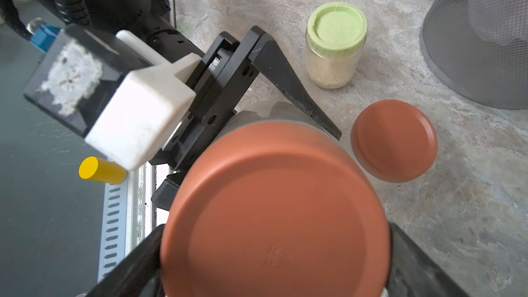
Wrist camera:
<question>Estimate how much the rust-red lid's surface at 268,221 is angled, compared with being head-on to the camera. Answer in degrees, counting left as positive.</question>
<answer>-2</answer>
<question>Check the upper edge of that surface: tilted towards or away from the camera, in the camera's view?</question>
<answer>towards the camera</answer>
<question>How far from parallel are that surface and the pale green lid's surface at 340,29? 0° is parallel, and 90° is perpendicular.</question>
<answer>43°</answer>
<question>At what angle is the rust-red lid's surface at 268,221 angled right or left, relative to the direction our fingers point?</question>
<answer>3° right</answer>
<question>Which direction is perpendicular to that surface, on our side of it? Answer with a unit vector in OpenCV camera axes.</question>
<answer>x=0.01, y=0.34, z=-0.94</answer>
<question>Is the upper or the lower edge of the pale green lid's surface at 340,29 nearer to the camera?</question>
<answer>the lower edge</answer>
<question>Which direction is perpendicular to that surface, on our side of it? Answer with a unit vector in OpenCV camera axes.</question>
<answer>x=-0.28, y=-0.32, z=-0.90</answer>
